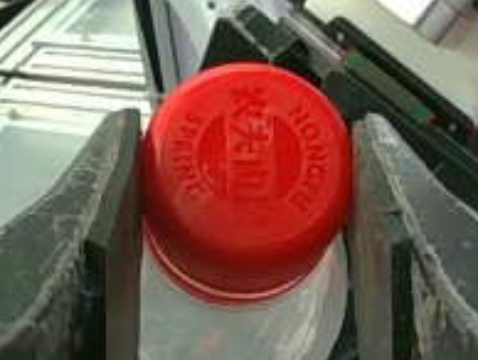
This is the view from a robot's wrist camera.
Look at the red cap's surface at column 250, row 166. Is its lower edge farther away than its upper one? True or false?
False.
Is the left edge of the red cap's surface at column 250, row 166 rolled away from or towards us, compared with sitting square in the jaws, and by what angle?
5° towards.
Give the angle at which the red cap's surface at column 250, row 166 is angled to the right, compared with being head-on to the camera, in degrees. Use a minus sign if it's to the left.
5
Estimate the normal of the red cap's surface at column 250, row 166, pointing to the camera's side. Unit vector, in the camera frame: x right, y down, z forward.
x=0.07, y=-0.25, z=-0.97
